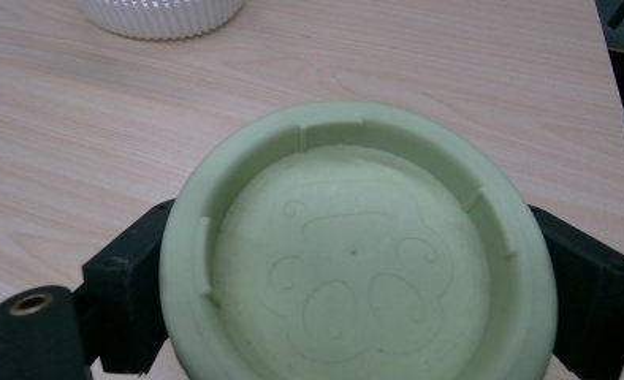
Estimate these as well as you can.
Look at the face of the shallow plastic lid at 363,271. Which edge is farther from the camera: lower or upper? Upper.
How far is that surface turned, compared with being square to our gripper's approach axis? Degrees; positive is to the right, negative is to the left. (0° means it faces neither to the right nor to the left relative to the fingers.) 1
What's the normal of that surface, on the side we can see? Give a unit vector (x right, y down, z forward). (0.02, -0.44, -0.90)
